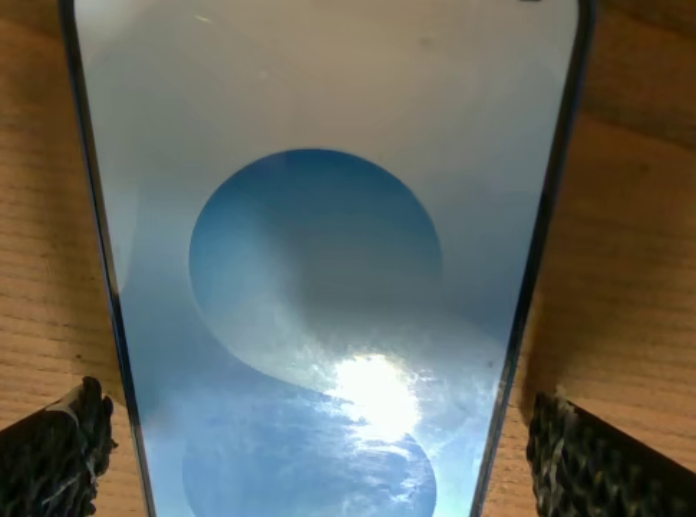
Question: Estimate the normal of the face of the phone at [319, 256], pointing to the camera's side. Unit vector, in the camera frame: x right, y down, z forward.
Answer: [0.00, 0.40, -0.92]

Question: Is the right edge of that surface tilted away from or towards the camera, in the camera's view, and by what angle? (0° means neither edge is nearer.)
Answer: 3 deg towards

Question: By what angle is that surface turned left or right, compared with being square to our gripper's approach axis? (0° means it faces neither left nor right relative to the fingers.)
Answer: 2 deg left

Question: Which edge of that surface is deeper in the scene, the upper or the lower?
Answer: Lower

